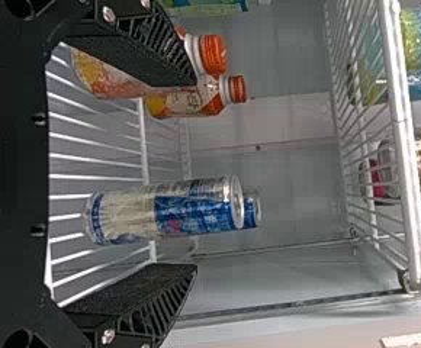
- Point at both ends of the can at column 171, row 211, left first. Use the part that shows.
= column 85, row 222 and column 243, row 202
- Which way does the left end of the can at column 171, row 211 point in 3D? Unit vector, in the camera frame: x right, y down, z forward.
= x=-0.95, y=0.13, z=0.30
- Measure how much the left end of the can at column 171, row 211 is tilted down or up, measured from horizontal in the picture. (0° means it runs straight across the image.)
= 7° down
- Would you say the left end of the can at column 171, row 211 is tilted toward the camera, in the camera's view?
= no
